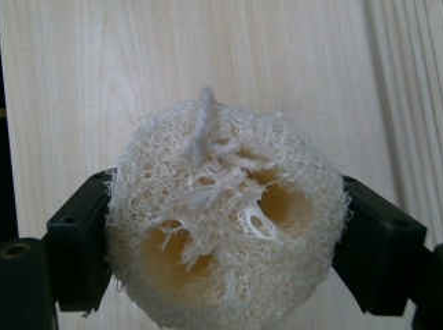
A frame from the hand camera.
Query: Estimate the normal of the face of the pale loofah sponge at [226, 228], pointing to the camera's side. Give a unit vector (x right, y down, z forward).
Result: x=0.05, y=0.15, z=-0.99
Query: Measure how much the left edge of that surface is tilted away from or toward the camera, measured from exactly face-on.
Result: 4° toward.
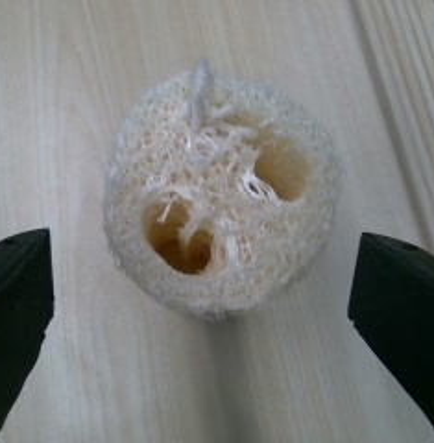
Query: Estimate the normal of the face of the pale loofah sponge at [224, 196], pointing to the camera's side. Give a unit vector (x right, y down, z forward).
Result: x=0.10, y=-0.01, z=-1.00
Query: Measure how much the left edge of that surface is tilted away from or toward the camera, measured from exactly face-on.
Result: 7° toward.
